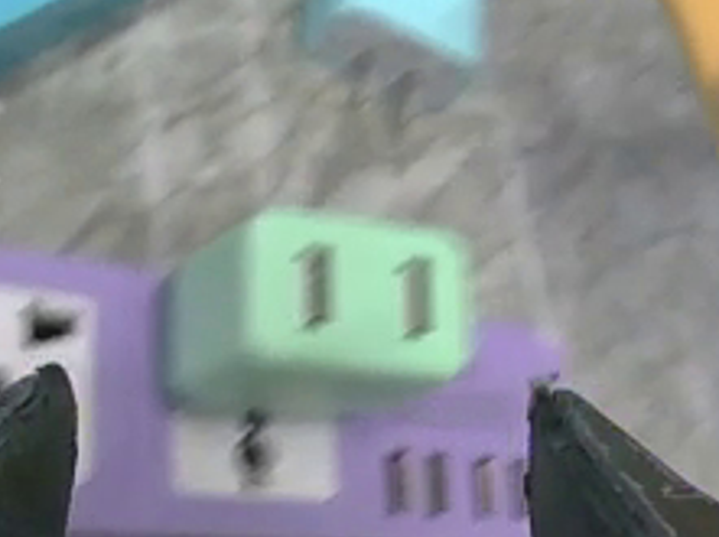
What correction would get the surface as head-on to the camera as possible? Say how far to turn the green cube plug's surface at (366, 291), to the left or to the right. turn it to the left by 28 deg
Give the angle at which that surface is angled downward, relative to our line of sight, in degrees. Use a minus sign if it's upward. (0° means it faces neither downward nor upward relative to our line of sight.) -17
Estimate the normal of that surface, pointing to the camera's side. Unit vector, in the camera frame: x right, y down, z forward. (0.45, -0.28, -0.85)
